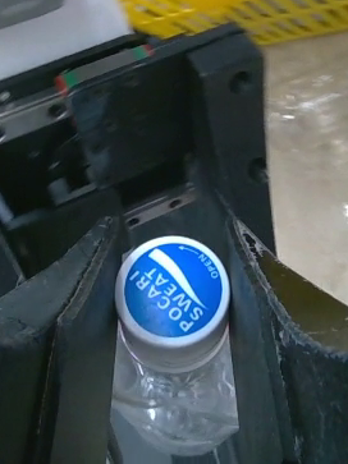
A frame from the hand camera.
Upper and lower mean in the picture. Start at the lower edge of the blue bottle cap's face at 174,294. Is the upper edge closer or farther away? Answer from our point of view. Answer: Farther away
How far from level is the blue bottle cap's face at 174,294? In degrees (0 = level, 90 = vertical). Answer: 38°
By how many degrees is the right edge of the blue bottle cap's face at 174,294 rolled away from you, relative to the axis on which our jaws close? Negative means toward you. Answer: -1
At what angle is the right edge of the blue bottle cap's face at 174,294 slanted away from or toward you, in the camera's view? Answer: Toward by 1°
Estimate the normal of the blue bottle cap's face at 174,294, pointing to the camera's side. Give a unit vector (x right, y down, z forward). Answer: [-0.02, -0.41, -0.91]
